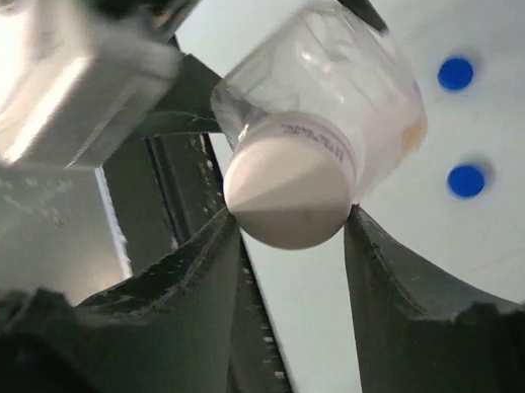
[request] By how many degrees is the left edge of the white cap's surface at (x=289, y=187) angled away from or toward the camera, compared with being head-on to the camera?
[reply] 5 deg away
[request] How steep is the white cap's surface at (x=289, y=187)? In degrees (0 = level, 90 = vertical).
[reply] 24 deg
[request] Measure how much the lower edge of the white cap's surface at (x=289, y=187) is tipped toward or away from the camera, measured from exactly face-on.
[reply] 19 deg away
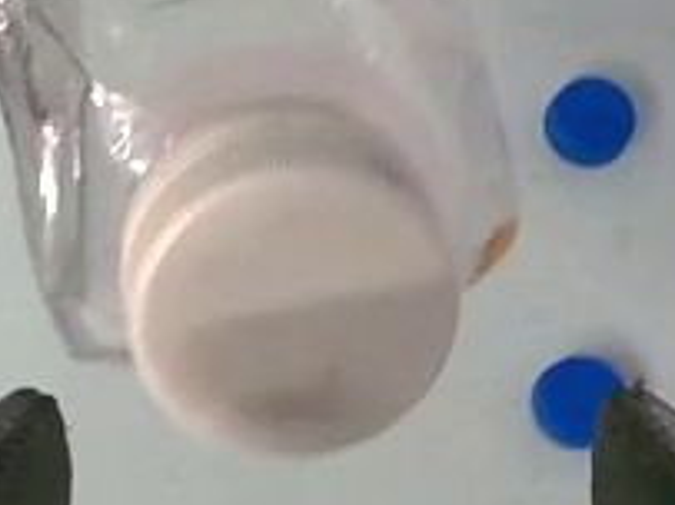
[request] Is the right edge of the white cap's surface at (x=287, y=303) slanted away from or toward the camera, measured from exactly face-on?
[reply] away
